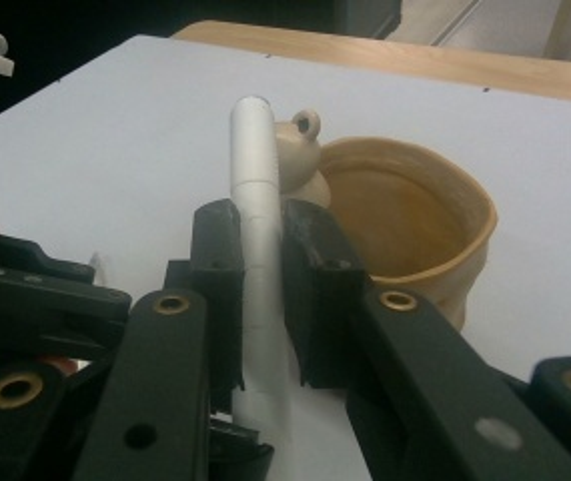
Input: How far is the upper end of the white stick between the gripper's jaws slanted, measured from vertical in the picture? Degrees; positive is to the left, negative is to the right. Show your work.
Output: Ends: upper (254, 96); lower (268, 480)
Result: 2
